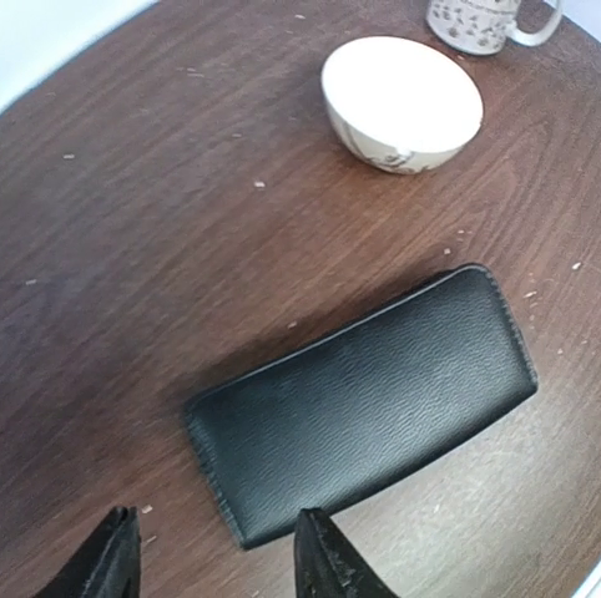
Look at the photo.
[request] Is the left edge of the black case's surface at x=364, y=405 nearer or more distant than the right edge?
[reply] Nearer.
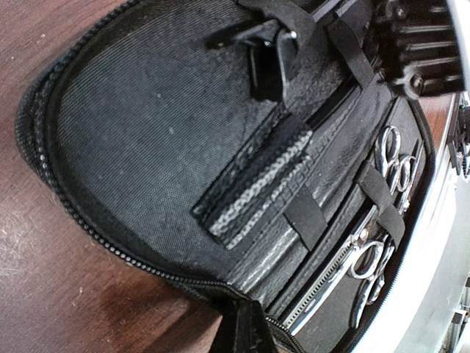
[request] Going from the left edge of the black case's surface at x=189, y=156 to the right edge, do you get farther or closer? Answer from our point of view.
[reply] Farther.
